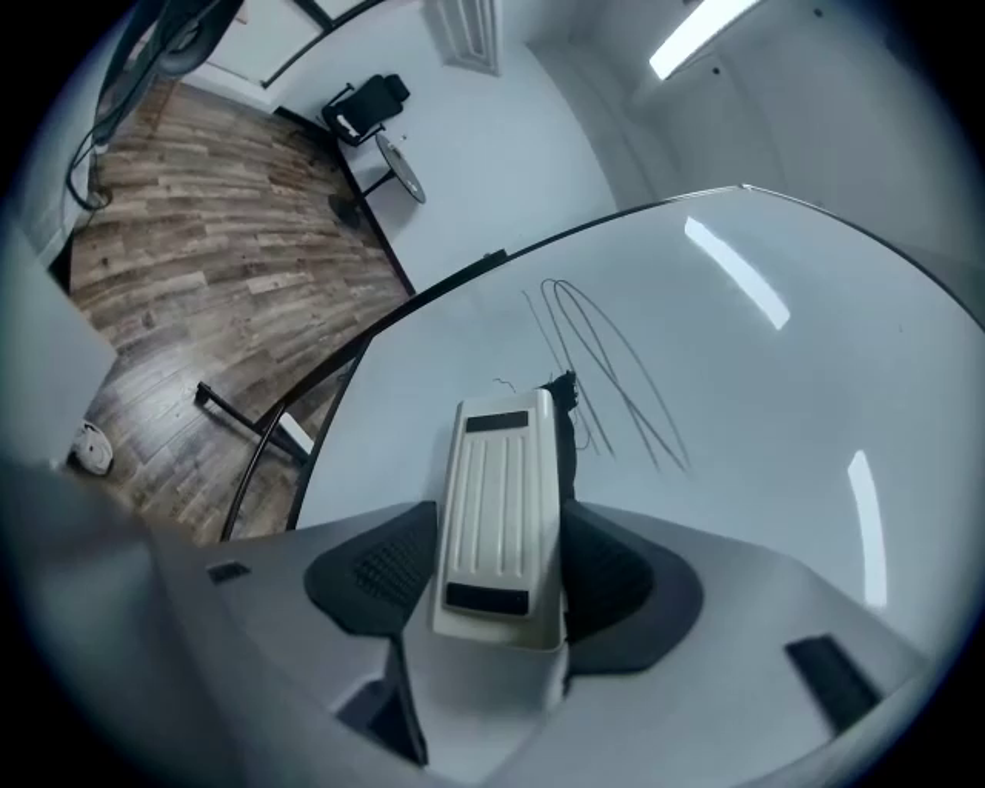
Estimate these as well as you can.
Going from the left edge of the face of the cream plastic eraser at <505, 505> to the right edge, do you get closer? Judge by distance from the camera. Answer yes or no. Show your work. Normal (right, down, forward): (-0.24, -0.53, -0.81)
Result: Yes
